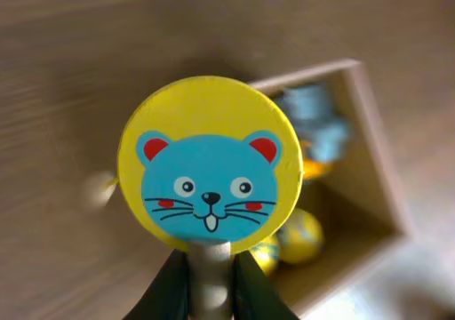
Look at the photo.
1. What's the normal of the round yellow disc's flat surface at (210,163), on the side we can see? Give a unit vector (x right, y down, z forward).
[-0.04, 0.15, -0.99]
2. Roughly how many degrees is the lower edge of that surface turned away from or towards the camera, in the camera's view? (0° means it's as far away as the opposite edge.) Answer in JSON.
{"direction": "away", "degrees": 10}
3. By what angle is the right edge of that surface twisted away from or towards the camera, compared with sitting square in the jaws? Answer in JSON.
{"direction": "towards", "degrees": 5}
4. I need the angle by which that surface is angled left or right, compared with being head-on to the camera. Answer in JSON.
{"direction": "left", "degrees": 6}
